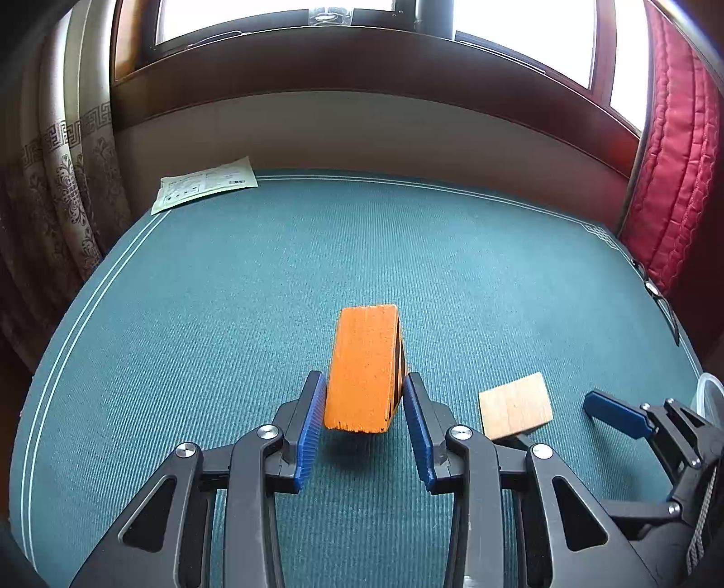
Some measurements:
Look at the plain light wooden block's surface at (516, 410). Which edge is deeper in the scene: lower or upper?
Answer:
upper
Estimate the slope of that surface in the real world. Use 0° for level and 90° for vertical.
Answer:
42°
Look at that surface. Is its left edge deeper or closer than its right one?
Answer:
deeper
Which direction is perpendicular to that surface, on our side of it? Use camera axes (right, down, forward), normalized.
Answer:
x=-0.60, y=-0.55, z=-0.57
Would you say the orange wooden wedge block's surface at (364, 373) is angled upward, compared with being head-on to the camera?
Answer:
yes
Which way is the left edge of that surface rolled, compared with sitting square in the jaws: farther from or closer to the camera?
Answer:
farther
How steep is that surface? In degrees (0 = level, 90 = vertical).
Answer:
18°
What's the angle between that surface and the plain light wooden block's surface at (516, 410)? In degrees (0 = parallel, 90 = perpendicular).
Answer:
30°
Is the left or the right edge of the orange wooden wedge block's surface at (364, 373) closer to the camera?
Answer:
right
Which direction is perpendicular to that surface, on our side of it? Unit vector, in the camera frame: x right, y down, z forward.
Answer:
x=-0.16, y=-0.54, z=-0.83
